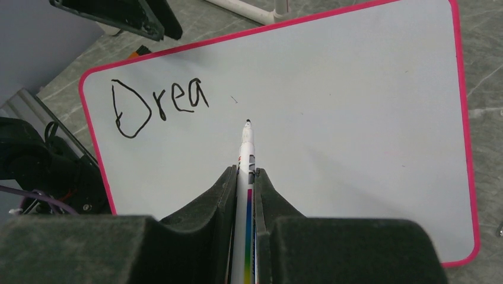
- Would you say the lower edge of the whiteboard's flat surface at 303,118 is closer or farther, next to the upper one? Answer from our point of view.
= Farther
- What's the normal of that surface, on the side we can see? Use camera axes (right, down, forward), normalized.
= (-0.12, 0.31, -0.94)
